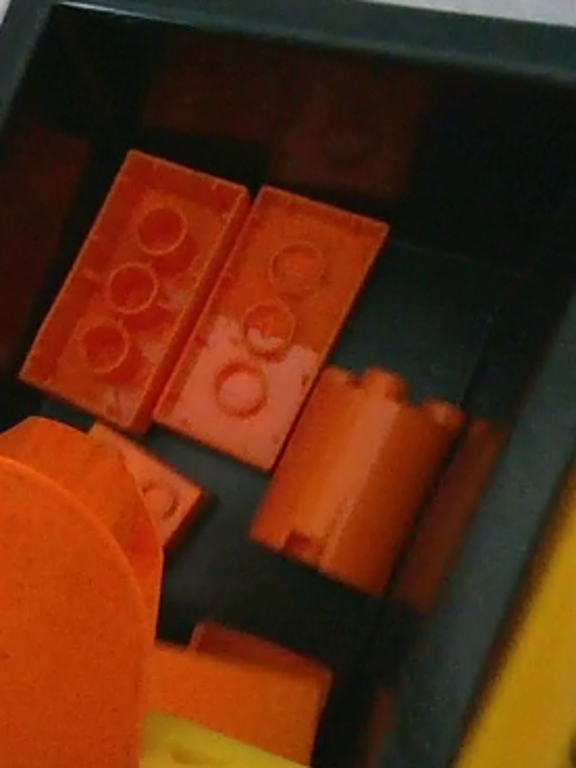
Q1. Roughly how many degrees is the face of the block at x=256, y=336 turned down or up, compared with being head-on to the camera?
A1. 11 degrees up

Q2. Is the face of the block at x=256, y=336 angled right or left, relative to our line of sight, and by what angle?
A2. 2 degrees right

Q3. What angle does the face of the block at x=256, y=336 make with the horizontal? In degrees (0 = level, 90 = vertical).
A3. 7 degrees

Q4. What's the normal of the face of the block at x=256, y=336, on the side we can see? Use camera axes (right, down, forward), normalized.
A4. (0.07, -0.14, -0.99)

